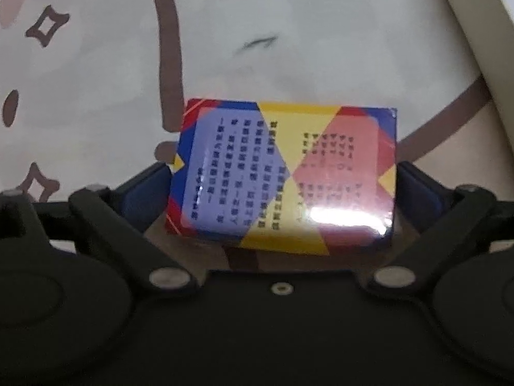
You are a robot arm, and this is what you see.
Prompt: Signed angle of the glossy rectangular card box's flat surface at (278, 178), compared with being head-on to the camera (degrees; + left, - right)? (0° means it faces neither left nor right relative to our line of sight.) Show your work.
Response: Normal (right, down, forward): [-0.17, -0.19, -0.97]
Result: 7

